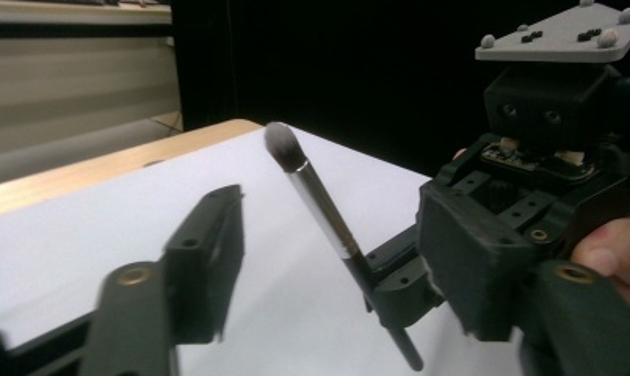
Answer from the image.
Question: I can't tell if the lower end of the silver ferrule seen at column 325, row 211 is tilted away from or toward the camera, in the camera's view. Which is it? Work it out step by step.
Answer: Ends: lower column 352, row 257; upper column 297, row 166
Axis, upper to lower (right, down, forward): [0.41, 0.69, 0.59]
Result: Away

